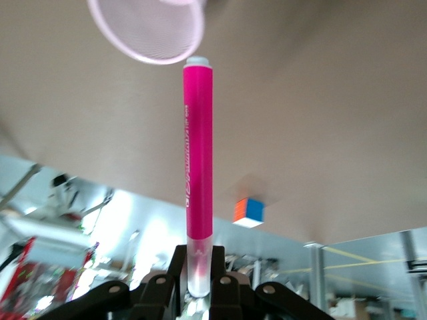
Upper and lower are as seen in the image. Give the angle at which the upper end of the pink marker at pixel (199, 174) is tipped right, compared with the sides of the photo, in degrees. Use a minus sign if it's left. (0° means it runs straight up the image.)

-1

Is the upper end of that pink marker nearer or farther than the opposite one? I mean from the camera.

nearer

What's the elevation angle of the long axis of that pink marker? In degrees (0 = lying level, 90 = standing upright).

42 degrees

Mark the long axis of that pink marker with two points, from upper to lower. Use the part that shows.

(197, 56) and (200, 297)

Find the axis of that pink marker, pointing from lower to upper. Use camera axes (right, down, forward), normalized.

(0.01, -0.96, -0.28)

